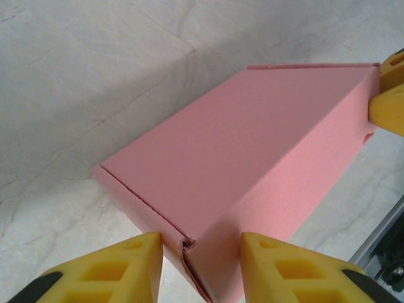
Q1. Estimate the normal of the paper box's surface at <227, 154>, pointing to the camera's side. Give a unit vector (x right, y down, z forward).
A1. (-0.30, -0.80, -0.52)

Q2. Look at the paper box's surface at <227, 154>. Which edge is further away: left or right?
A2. The left edge

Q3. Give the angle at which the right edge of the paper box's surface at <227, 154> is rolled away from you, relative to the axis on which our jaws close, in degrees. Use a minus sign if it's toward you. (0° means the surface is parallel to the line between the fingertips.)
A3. -17

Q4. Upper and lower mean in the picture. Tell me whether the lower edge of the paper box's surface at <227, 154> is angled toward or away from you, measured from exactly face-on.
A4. Toward me

